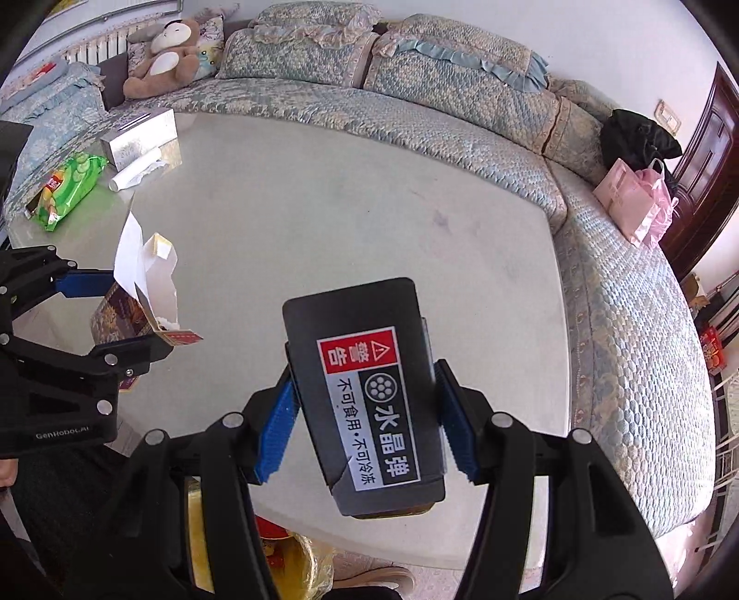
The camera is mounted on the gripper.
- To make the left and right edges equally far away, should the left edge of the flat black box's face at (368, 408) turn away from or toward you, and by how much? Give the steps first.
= Normal (right, down, forward): x=-0.02, y=-0.09, z=-1.00
Result: turn it 1 deg toward me
